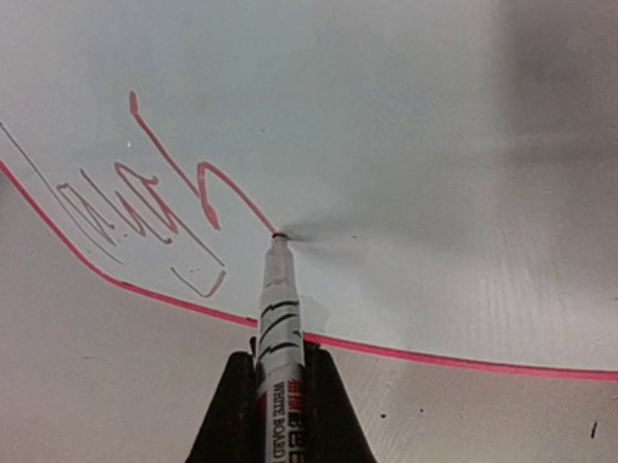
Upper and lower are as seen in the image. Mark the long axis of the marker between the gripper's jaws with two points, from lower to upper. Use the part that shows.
(280, 462) and (280, 233)

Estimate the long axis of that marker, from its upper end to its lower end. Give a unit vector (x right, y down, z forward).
(0.06, 0.39, -0.92)

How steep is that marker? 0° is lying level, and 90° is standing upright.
42 degrees

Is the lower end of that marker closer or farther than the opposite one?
Closer

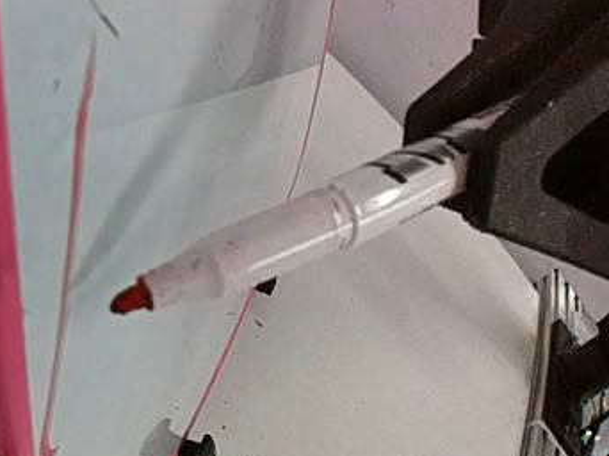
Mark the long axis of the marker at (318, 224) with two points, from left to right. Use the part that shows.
(112, 312) and (519, 122)

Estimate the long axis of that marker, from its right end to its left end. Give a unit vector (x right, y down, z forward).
(-0.81, 0.35, -0.48)

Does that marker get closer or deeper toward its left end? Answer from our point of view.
Closer

